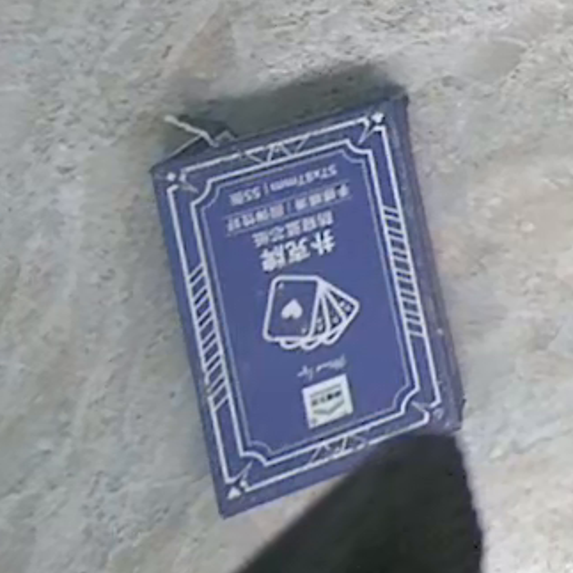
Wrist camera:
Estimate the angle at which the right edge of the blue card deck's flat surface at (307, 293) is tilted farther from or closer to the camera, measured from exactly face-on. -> 8 degrees closer
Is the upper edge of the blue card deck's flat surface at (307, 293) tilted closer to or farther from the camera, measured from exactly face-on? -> closer
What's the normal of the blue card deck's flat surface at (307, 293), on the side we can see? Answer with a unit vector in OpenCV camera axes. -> x=-0.15, y=0.18, z=-0.97
